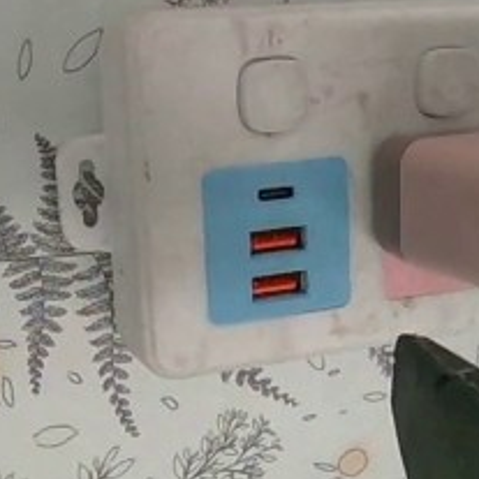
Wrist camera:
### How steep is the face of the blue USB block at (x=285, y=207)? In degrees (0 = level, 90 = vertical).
2°

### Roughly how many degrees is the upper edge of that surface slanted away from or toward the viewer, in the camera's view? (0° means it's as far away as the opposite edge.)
toward by 8°

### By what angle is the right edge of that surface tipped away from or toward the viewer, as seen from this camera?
away by 25°

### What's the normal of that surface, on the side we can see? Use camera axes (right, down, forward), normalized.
[0.38, 0.16, -0.91]

